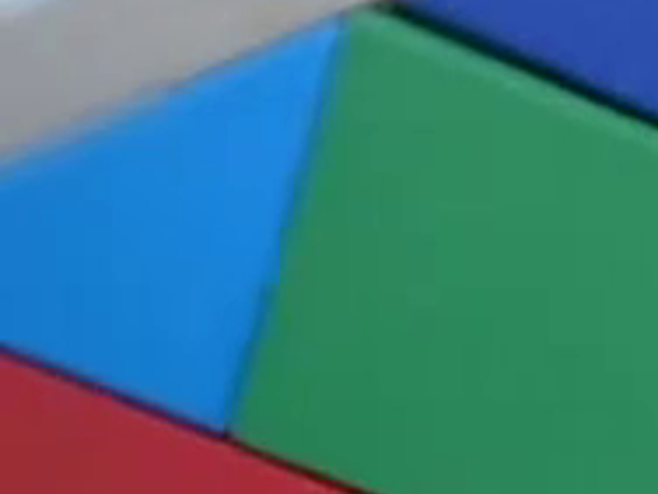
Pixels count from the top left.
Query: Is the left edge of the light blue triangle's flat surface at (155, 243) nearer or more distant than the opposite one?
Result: More distant
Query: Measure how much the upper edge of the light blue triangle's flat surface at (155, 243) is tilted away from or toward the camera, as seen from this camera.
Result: 7 degrees toward the camera
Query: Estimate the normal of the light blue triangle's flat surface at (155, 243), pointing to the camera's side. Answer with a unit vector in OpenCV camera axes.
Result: (-0.45, 0.10, -0.89)
